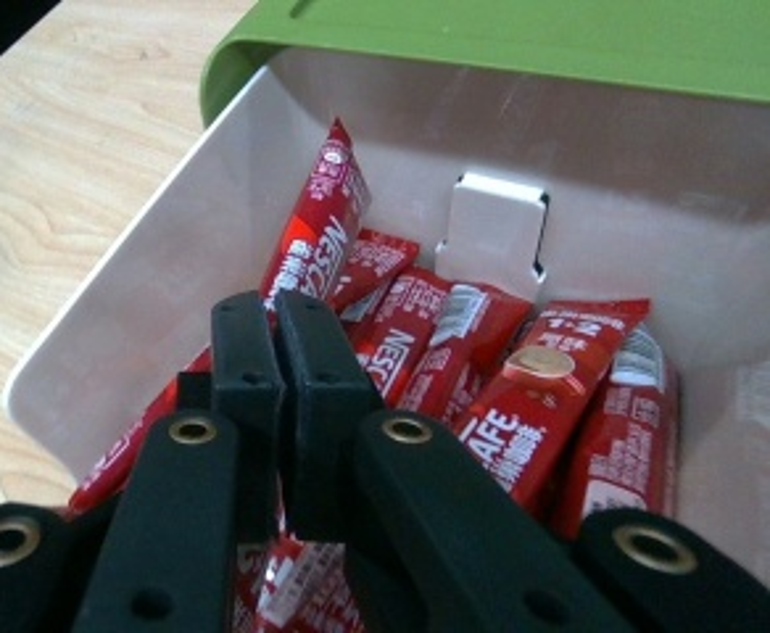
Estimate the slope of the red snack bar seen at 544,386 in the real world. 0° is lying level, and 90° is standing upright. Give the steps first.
Ends: upper 609,285; lower 483,481
Axis, lower to upper (right, down, forward): x=0.50, y=-0.53, z=0.68
Up: x=-0.03, y=-0.55, z=-0.84
Result: 18°

